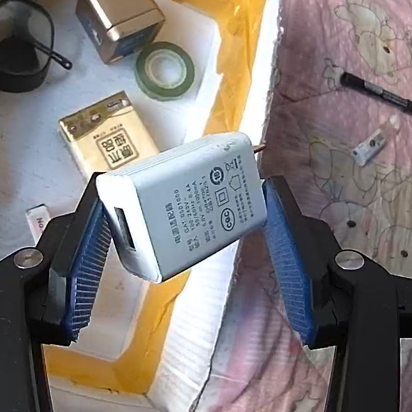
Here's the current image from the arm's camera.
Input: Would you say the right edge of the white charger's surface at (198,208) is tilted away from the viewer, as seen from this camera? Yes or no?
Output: Yes
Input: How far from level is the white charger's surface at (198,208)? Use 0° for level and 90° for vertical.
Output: 17 degrees
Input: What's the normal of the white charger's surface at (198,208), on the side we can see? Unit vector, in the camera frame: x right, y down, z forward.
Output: x=0.62, y=0.04, z=-0.79
